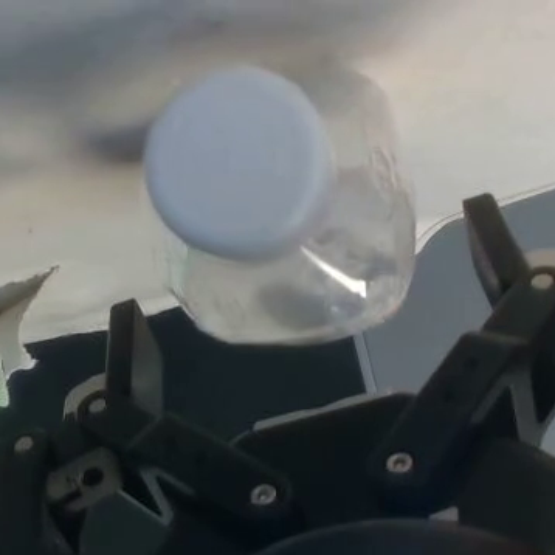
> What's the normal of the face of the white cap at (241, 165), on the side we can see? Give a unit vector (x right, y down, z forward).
x=-0.05, y=-0.05, z=-1.00
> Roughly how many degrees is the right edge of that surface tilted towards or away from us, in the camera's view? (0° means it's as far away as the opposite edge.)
towards by 5°
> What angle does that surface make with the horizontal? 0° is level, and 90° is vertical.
90°
